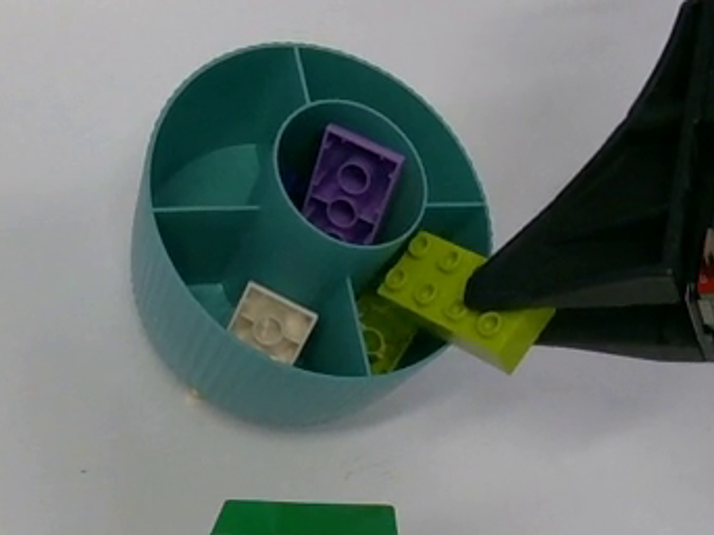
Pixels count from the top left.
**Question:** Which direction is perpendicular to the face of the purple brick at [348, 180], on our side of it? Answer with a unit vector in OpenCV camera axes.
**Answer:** (-0.25, 0.43, -0.87)

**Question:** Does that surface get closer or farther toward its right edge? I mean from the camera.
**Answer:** closer

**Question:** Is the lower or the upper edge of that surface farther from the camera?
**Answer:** the lower edge

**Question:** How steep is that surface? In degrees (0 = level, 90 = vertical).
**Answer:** 64°

